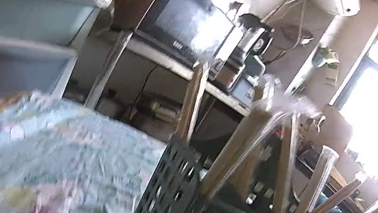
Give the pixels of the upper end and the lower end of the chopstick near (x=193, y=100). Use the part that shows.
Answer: (x=204, y=61) and (x=181, y=140)
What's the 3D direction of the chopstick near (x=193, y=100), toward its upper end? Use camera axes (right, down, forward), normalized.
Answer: (0.27, -0.91, 0.33)
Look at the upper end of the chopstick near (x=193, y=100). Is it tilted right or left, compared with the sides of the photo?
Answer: Right.
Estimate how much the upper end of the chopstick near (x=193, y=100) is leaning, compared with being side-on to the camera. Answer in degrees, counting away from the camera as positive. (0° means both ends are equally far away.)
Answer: 21
